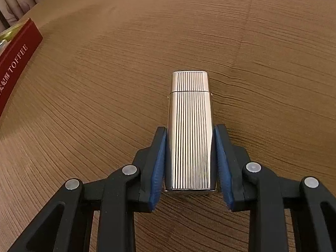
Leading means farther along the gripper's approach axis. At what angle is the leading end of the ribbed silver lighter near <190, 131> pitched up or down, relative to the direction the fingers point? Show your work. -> Ends: upper <189, 70>; lower <191, 191>
Axis, lower to upper (right, down, forward): [0.04, -0.93, 0.37]
Fingers: [0.10, -0.46, 0.88]
Result: Up by 41 degrees.
